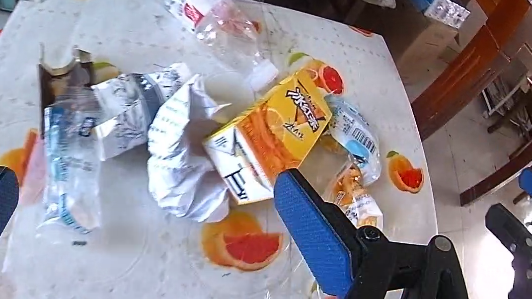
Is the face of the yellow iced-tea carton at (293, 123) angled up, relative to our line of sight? Yes.
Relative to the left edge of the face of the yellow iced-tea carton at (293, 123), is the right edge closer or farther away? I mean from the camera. Farther away.
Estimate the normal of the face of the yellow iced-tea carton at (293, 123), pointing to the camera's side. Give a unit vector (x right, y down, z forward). [0.73, -0.27, -0.63]
